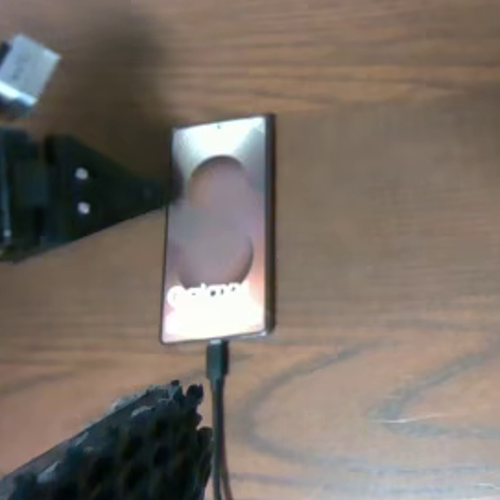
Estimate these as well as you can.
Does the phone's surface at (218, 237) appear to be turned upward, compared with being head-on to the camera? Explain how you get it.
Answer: Normal (right, down, forward): [-0.43, -0.24, -0.87]
Result: yes
